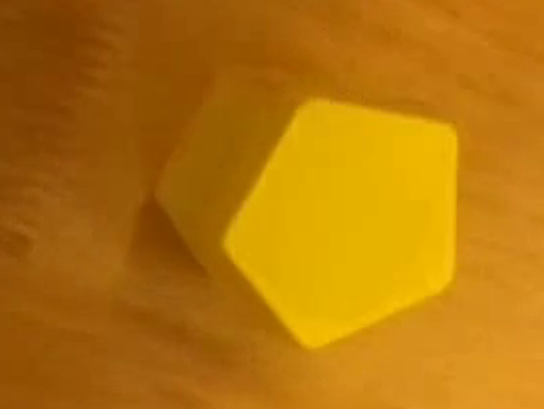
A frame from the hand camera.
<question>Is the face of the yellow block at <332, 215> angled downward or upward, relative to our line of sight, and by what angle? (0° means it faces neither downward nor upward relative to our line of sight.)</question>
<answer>11 deg down</answer>
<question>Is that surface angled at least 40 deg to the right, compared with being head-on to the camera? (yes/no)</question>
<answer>no</answer>
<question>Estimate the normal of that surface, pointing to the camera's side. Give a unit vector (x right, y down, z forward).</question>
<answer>x=0.34, y=0.16, z=-0.93</answer>
